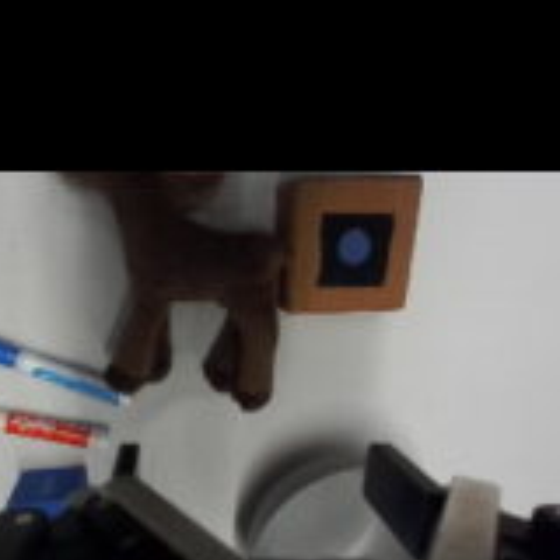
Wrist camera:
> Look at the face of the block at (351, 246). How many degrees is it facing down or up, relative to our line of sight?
Down by 1°.
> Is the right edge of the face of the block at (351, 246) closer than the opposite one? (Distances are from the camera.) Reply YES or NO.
NO
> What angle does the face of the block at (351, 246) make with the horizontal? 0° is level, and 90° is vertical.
0°.
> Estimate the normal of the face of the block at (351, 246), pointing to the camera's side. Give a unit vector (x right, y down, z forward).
x=0.31, y=0.06, z=-0.95
